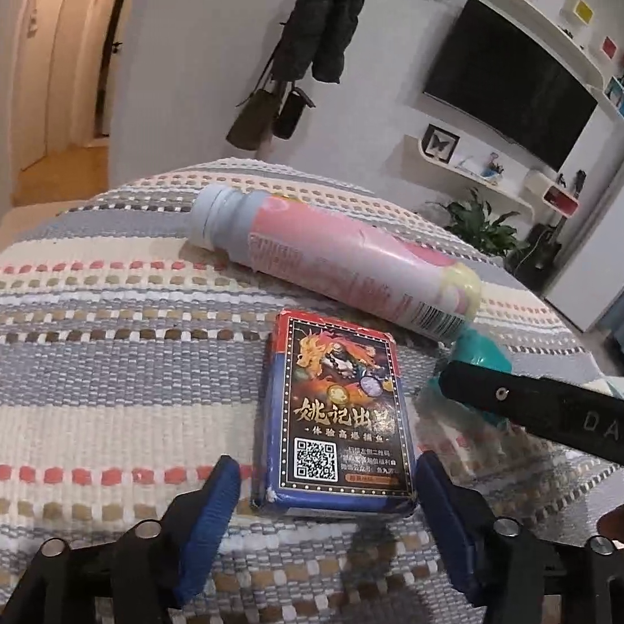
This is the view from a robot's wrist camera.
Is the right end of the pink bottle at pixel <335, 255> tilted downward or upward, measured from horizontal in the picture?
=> Down
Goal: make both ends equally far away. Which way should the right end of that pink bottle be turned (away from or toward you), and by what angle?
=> Turn it 2 degrees away from me
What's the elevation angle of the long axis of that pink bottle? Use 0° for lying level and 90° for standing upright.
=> 2 degrees
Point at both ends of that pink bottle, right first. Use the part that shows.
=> <473, 318> and <192, 207>
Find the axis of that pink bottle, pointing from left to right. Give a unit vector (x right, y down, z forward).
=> [0.93, 0.37, -0.03]
